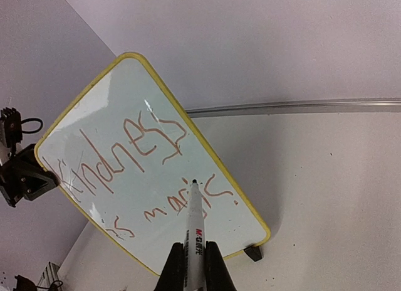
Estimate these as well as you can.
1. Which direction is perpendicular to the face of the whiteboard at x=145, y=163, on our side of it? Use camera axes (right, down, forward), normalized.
(-0.03, 0.39, -0.92)
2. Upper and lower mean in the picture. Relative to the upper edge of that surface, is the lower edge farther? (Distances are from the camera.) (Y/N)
Y
